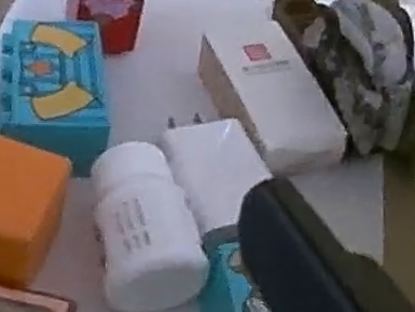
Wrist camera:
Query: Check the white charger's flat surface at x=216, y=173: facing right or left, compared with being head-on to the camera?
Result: right
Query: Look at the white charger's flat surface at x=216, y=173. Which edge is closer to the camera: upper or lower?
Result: the lower edge
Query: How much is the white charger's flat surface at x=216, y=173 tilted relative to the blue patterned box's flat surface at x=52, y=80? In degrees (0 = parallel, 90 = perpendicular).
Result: 4°
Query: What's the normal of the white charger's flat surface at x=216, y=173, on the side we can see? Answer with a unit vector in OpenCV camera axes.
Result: x=0.19, y=-0.67, z=-0.72
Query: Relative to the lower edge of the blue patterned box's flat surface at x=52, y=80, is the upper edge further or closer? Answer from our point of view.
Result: further
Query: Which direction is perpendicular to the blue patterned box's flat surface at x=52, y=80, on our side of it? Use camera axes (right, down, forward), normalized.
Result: x=0.24, y=-0.63, z=-0.74
